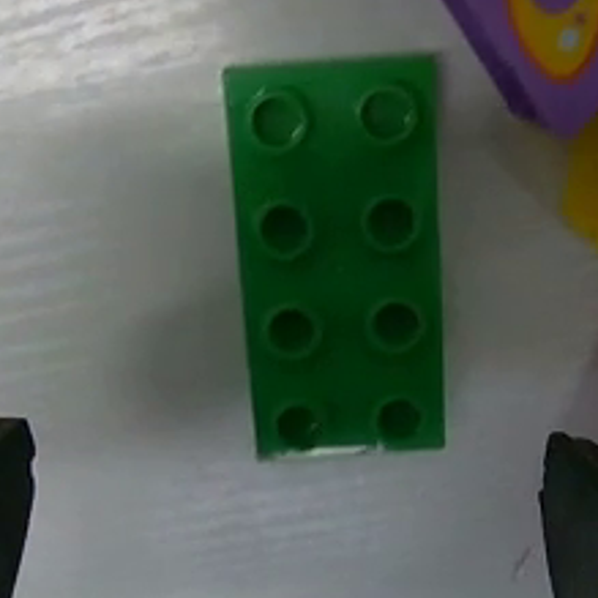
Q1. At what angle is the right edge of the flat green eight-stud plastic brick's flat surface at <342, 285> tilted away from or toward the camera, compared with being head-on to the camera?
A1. 3° away from the camera

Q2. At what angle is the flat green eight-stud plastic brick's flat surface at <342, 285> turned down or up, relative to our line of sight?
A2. 15° down

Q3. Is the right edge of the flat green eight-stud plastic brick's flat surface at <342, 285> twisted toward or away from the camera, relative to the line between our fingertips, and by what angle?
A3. 2° away from the camera

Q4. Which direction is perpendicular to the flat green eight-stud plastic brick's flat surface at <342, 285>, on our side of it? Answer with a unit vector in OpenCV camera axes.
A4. x=0.01, y=0.27, z=-0.96

